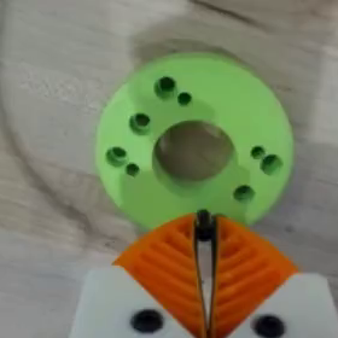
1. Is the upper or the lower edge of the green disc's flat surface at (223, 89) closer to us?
the upper edge
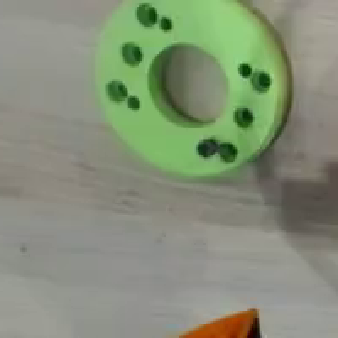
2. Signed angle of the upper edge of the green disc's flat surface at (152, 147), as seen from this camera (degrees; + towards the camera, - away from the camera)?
10
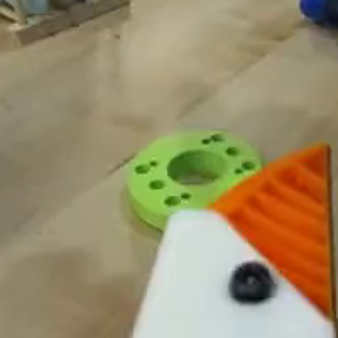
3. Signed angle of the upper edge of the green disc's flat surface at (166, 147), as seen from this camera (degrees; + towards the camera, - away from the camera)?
-53
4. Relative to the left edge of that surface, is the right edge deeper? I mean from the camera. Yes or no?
no
